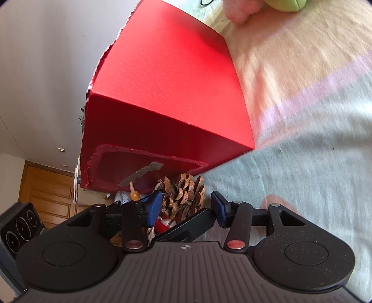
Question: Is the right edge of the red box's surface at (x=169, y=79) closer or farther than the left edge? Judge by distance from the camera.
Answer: Farther

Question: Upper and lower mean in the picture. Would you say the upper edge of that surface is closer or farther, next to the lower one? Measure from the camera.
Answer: Farther

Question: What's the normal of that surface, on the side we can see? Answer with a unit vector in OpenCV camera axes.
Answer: [0.55, -0.34, -0.76]

